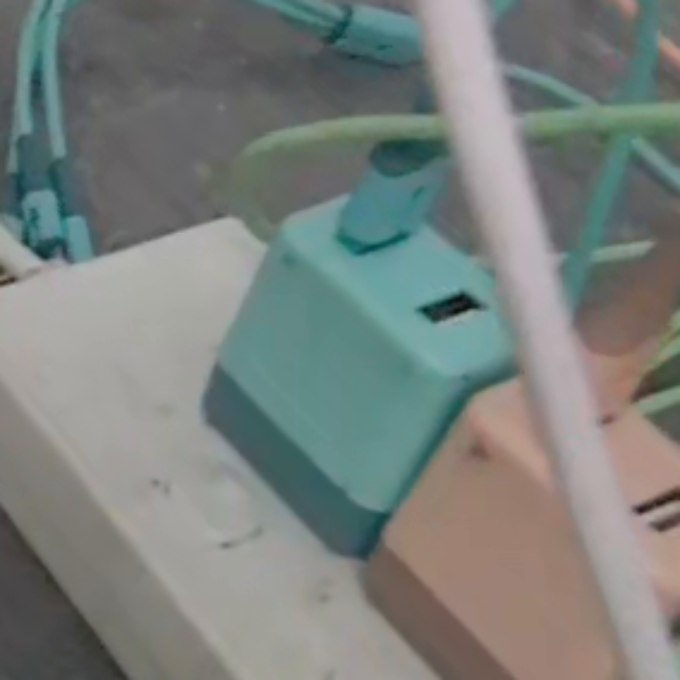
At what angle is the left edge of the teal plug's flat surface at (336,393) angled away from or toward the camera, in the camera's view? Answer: 44° away from the camera.
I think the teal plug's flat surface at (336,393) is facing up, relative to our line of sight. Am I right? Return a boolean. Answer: False
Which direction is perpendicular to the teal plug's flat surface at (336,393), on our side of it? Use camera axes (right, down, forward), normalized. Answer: x=-0.66, y=0.26, z=-0.70
